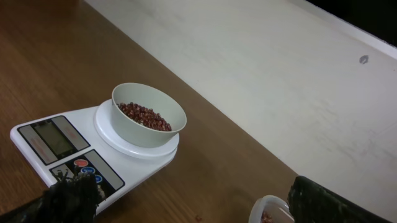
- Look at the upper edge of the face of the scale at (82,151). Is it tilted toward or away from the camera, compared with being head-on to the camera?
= away
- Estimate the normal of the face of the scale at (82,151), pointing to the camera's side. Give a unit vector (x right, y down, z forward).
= [0.44, -0.73, -0.52]
